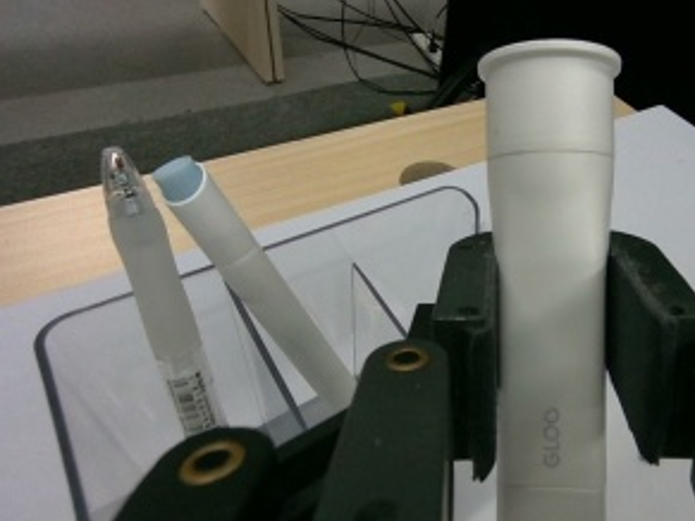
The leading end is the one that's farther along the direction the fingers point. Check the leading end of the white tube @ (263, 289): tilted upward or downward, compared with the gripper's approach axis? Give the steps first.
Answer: Ends: lower (350, 403); upper (167, 164)
Axis, upper to lower (right, down, forward): x=0.45, y=0.75, z=0.48
Fingers: x=0.28, y=-0.34, z=0.90
Result: downward
